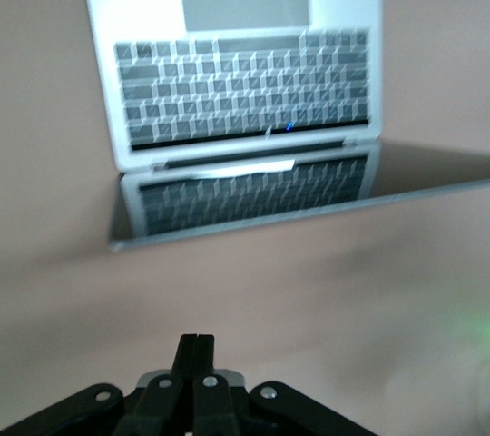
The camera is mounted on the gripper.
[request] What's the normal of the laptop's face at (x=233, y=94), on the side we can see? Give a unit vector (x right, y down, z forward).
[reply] x=0.30, y=0.21, z=-0.93
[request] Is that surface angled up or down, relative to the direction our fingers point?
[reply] down
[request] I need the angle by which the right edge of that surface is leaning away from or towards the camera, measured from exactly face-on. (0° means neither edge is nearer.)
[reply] away by 16 degrees
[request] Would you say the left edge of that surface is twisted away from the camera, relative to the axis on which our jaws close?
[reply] nope
